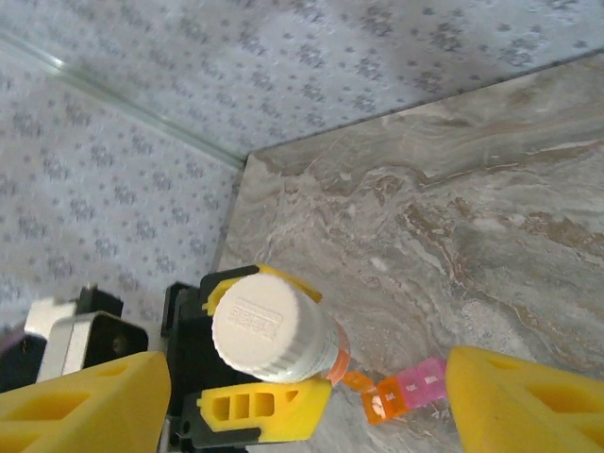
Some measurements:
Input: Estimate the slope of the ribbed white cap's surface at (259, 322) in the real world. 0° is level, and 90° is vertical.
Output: 27°
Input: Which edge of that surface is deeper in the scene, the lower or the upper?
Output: the upper edge
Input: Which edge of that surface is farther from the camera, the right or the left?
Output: the left edge
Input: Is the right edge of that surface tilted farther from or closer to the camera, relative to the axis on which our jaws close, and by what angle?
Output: closer to the camera by 17°
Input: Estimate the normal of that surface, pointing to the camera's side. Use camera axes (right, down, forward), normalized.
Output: (-0.31, -0.45, -0.84)
